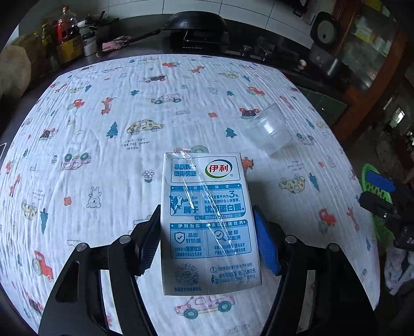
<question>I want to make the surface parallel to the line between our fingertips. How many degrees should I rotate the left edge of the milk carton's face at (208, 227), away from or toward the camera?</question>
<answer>Turn it away from the camera by 5 degrees</answer>
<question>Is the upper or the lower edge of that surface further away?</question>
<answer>Upper</answer>
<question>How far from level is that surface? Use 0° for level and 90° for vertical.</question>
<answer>3 degrees</answer>
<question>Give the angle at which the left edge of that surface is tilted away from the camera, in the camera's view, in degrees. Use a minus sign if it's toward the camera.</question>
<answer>-6</answer>
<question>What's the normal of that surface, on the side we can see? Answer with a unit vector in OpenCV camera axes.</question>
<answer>x=0.10, y=-0.52, z=-0.85</answer>
